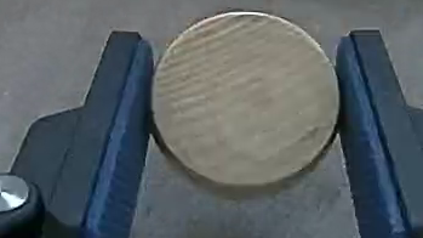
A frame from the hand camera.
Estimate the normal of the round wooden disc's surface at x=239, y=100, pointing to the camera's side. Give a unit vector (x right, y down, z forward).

x=-0.02, y=-0.29, z=-0.96

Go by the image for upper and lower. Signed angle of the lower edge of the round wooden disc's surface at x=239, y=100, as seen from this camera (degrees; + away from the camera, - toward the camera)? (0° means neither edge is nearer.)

-18

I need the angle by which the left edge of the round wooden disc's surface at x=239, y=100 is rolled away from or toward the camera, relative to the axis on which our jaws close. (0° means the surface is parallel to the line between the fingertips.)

0°

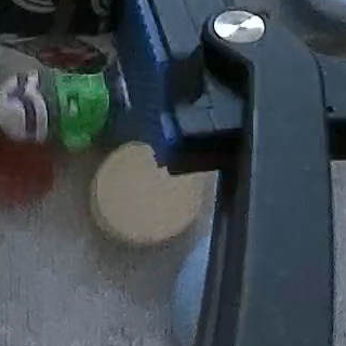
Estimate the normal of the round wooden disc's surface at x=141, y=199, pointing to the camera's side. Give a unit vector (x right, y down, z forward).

x=0.32, y=-0.15, z=-0.93

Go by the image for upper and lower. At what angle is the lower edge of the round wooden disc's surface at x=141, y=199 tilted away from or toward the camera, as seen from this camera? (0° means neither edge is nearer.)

Toward by 6°

